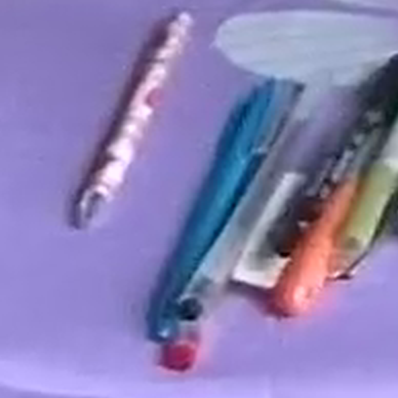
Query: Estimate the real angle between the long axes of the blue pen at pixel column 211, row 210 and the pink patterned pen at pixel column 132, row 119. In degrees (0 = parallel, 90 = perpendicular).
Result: 5°
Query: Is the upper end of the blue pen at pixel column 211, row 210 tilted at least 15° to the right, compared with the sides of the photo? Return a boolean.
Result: true
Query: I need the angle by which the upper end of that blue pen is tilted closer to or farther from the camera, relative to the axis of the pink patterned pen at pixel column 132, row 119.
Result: closer to the camera by 1°
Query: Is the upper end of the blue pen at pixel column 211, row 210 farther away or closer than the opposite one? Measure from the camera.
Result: farther away
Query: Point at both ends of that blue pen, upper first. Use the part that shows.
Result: column 274, row 80 and column 147, row 339
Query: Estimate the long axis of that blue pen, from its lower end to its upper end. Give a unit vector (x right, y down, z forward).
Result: x=0.33, y=-0.66, z=0.68
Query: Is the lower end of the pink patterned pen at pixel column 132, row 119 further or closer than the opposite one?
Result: closer
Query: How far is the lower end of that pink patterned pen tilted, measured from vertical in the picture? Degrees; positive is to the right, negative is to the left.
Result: -25
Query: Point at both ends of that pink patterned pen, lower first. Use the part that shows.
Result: column 82, row 228 and column 182, row 10
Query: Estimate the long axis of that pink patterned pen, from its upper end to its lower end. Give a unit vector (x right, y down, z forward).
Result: x=-0.25, y=0.68, z=-0.69
